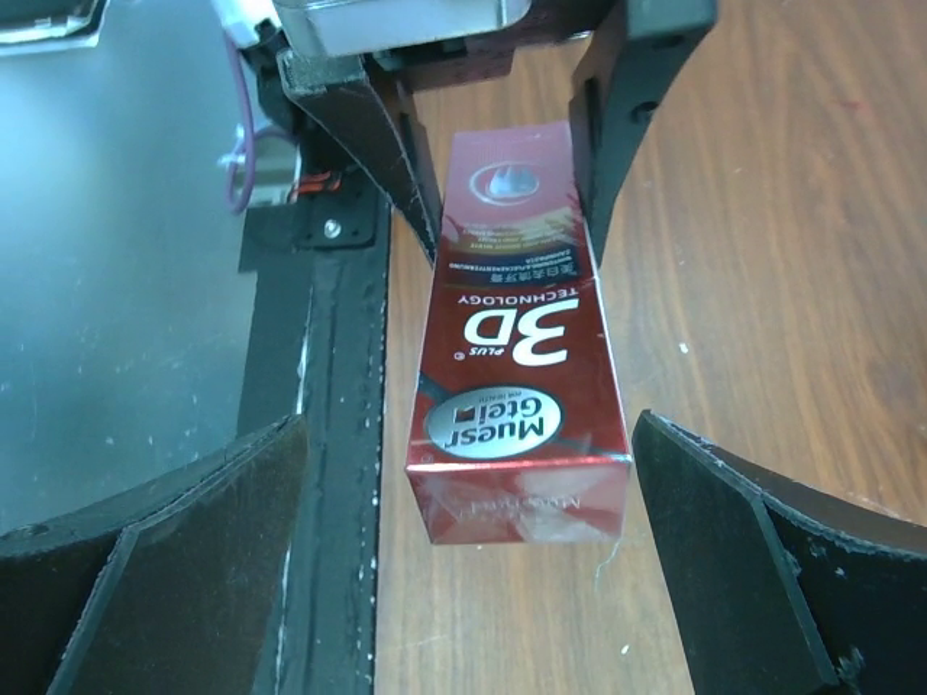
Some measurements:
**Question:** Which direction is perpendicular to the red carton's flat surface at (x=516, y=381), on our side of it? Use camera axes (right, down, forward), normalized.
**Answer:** (-0.13, -0.73, -0.67)

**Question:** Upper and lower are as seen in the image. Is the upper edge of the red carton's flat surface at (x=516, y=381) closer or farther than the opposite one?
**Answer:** farther

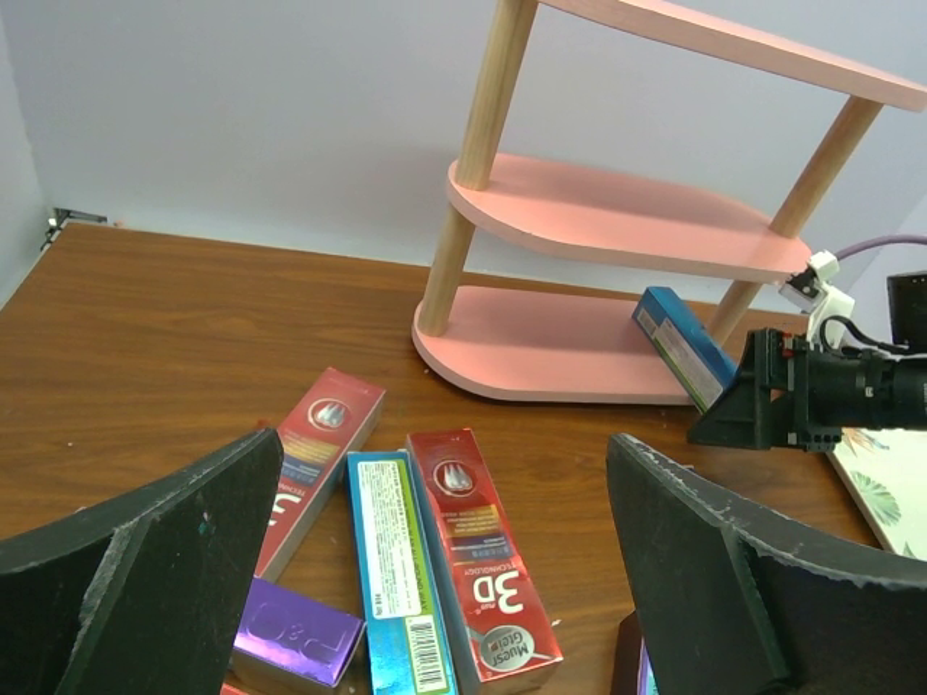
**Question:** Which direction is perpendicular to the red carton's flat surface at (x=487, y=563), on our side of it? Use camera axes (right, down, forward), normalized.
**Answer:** (0.23, -0.76, -0.61)

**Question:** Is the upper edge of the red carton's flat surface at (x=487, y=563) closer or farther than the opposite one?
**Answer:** farther

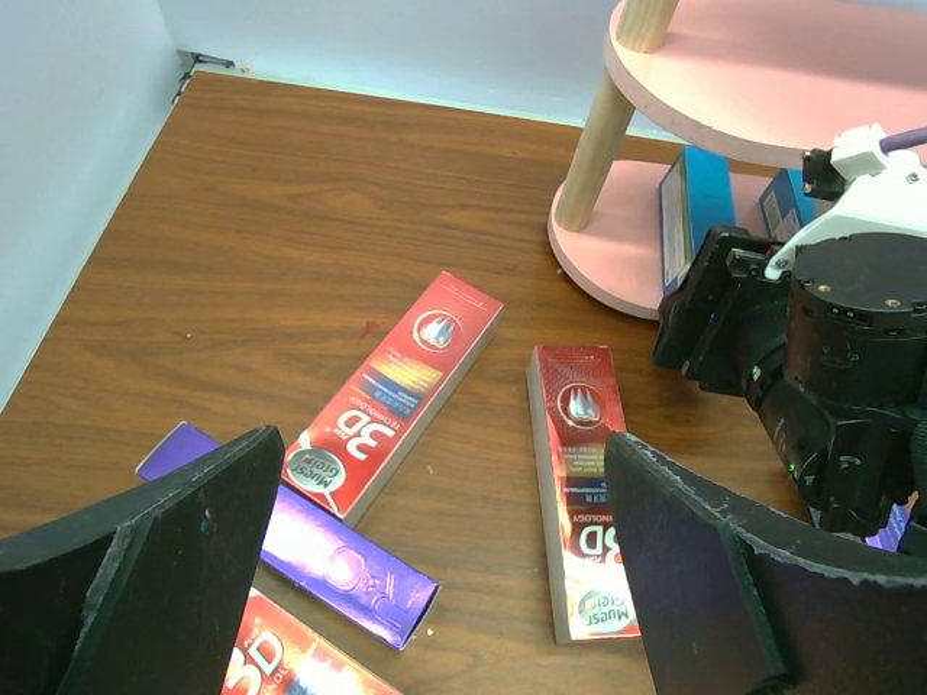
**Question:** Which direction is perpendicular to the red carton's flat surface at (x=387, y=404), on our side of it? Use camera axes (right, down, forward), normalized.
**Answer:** (0.11, -0.52, -0.85)

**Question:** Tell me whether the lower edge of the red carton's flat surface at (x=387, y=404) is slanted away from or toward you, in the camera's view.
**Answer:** toward

